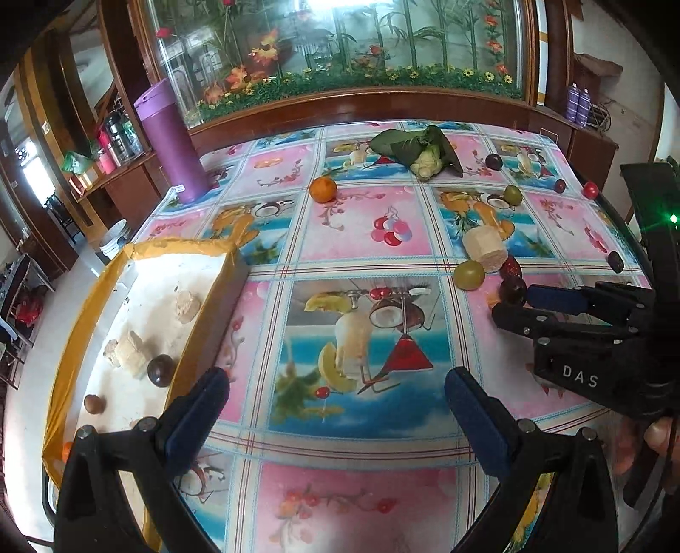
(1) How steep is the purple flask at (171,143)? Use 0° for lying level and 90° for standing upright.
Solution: 89°
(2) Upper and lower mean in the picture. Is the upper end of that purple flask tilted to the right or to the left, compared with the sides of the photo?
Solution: to the left
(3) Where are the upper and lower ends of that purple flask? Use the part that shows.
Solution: (149,86) and (198,198)
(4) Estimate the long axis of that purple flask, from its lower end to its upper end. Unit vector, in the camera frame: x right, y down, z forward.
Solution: x=-0.13, y=-0.66, z=-0.74
